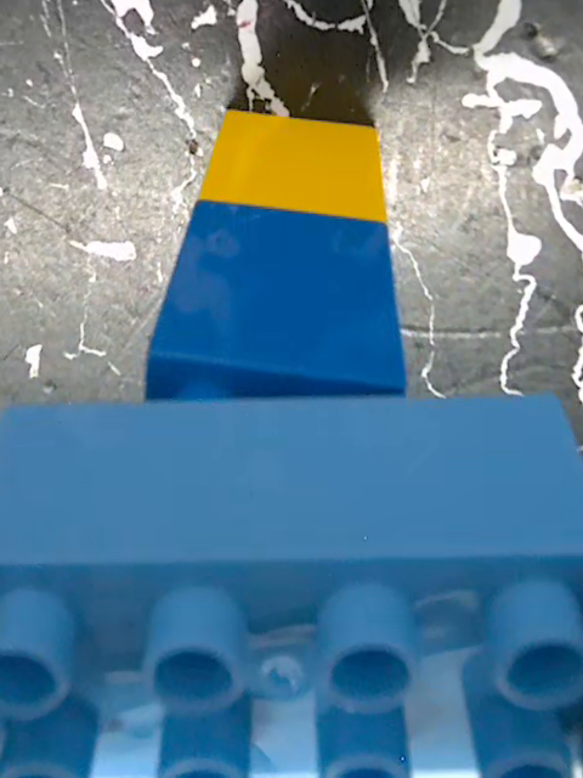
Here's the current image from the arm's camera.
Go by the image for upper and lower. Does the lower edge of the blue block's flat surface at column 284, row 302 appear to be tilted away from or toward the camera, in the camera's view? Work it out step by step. Normal (right, down, forward): [0.08, -0.71, -0.70]
Result: toward
